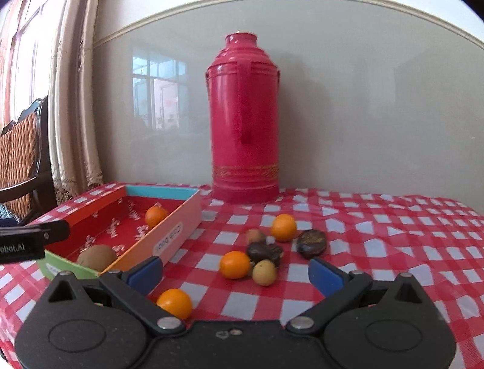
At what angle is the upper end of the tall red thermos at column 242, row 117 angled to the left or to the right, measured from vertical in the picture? 1 degree left.
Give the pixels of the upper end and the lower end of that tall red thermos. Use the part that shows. column 240, row 31 and column 242, row 204
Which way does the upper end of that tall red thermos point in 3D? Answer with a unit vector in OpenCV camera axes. [0.00, -0.95, -0.31]
